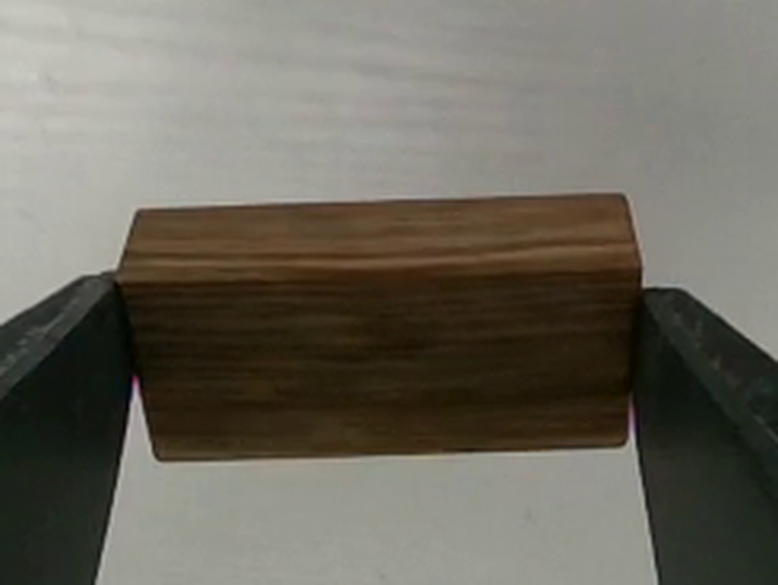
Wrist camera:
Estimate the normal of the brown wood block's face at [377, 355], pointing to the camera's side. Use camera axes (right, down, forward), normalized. [-0.05, 0.52, -0.85]
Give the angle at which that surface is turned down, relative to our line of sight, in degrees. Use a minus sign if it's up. 35
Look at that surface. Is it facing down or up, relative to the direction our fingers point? up
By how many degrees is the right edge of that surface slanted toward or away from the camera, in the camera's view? 4 deg toward the camera
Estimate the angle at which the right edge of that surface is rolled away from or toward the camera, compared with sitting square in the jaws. 1 deg toward the camera
